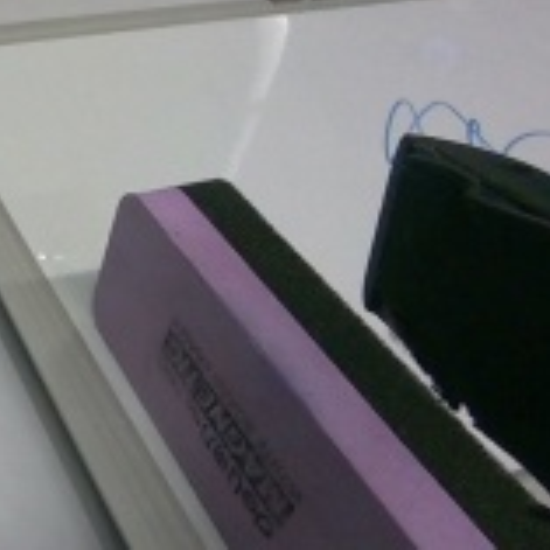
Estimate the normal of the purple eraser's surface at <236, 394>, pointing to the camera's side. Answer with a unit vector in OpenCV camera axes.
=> x=-0.76, y=0.17, z=-0.63
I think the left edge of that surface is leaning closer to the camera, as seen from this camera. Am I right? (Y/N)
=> N
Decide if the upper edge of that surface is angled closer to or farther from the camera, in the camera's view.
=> Closer to the camera
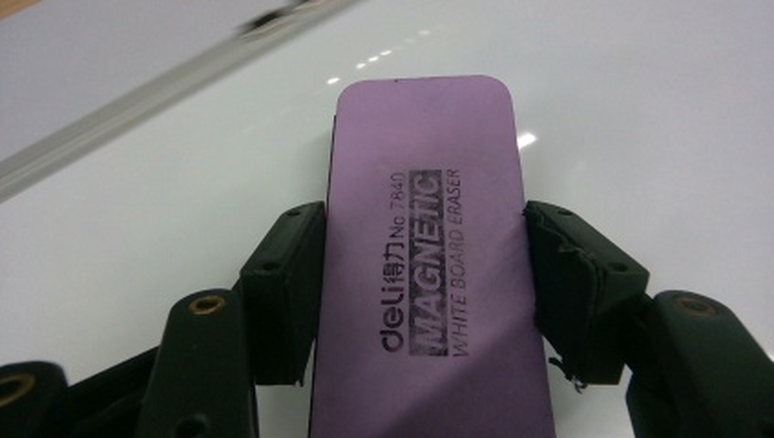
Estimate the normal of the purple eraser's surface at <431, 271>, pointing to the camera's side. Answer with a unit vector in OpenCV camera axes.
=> x=-0.05, y=-0.37, z=-0.93
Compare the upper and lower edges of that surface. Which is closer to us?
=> The lower edge
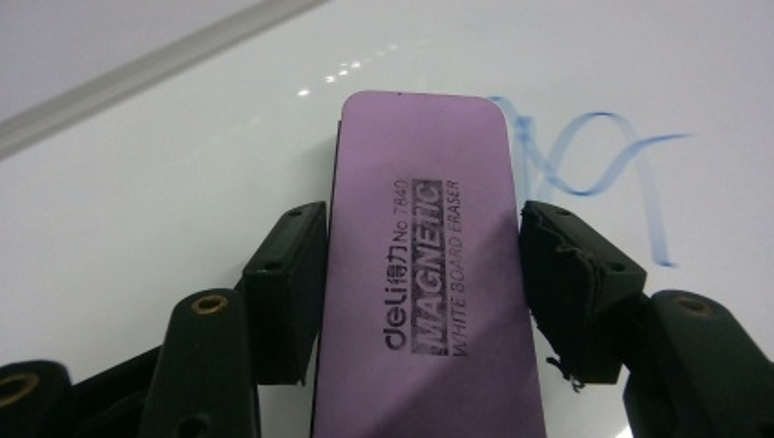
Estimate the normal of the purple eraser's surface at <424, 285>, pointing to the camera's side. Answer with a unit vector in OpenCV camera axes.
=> x=0.04, y=-0.42, z=-0.91
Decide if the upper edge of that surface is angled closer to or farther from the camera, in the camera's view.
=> Farther from the camera
